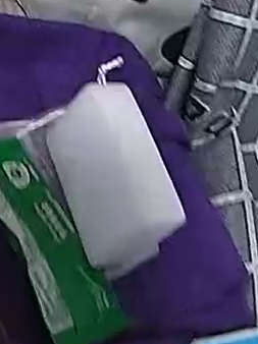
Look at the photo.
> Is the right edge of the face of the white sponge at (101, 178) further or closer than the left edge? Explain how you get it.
Normal (right, down, forward): (-0.61, 0.03, -0.79)
Result: Closer.
